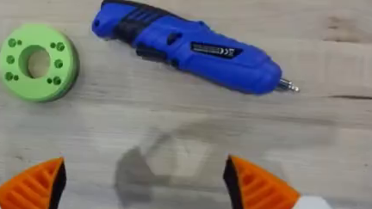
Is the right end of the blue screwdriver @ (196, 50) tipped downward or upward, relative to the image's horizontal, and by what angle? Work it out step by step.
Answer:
Ends: right (299, 88); left (95, 12)
Result: 21° down
